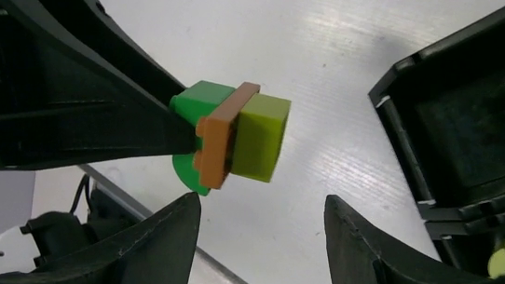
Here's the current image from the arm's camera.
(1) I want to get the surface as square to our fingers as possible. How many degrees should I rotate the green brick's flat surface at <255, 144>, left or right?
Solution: turn it 5 degrees right
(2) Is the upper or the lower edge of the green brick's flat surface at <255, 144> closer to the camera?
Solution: upper
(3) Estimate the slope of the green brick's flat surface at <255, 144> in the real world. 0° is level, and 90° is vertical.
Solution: 33 degrees
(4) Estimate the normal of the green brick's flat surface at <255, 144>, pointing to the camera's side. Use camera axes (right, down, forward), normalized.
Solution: (-0.15, 0.36, -0.92)
